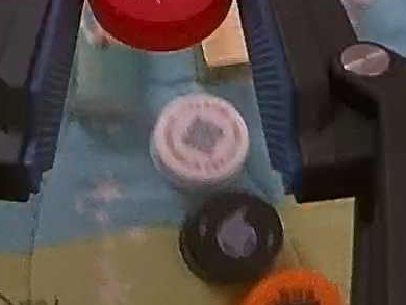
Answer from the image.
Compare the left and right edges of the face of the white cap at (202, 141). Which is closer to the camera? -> the left edge
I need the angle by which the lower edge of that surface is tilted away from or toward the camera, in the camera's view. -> 16 deg toward the camera
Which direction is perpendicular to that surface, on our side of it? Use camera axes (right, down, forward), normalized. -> x=0.15, y=-0.25, z=-0.96
